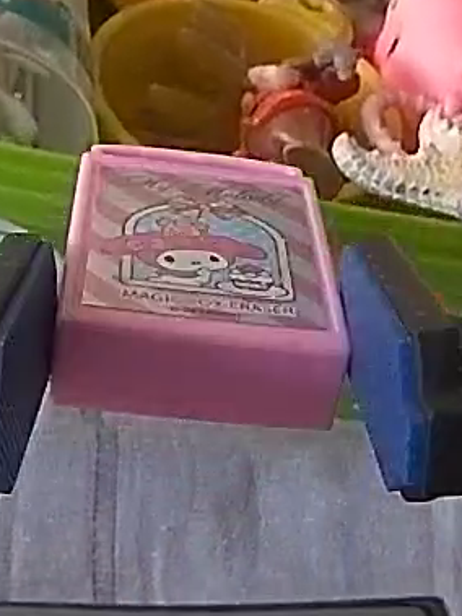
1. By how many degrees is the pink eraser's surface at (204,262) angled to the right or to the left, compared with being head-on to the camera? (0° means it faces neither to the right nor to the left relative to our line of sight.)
To the right by 10 degrees.
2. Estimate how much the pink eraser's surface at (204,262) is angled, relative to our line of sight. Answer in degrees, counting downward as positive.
-49
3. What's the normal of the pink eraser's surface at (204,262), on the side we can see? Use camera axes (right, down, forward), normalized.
[0.13, -0.73, -0.67]
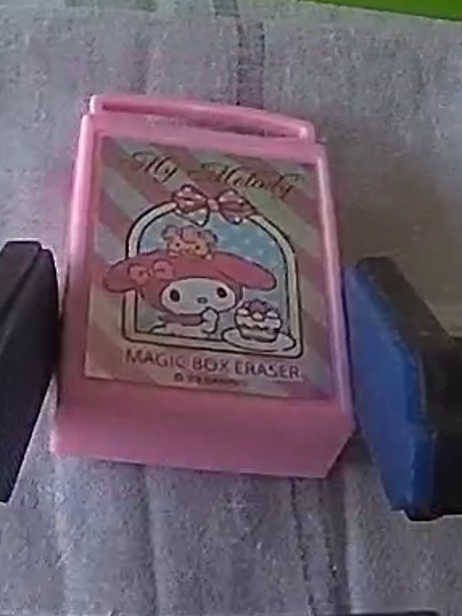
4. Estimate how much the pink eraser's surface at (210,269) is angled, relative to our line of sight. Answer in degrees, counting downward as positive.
-36
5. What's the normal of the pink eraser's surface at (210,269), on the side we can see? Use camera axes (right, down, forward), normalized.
[0.16, -0.55, -0.82]
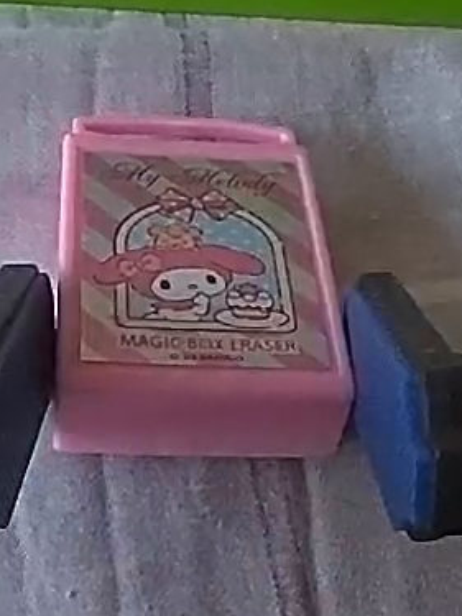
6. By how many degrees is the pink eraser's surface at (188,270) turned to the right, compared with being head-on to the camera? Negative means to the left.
7
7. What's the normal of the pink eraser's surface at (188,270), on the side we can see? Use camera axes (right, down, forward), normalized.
[0.11, -0.65, -0.76]
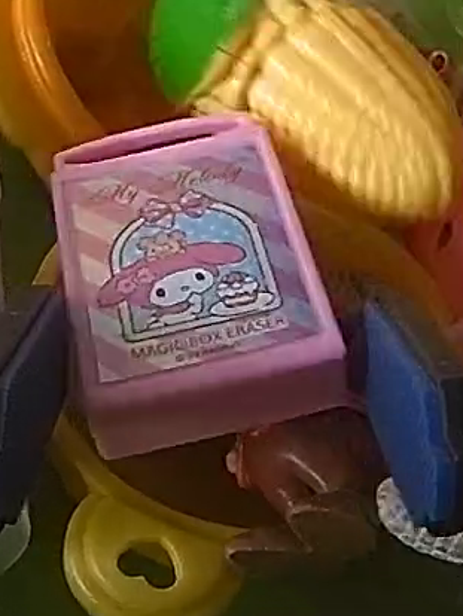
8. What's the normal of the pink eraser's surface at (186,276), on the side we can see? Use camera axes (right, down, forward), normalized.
[-0.07, -0.60, -0.80]
